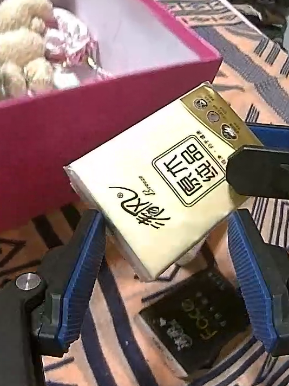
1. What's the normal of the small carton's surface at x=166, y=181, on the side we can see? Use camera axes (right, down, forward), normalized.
(0.10, -0.34, -0.93)
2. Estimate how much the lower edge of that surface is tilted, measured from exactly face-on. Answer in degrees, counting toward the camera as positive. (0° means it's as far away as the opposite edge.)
22
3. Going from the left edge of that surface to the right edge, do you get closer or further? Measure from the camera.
Further.
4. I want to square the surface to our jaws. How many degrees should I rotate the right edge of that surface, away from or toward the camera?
Turn it 9 degrees toward the camera.
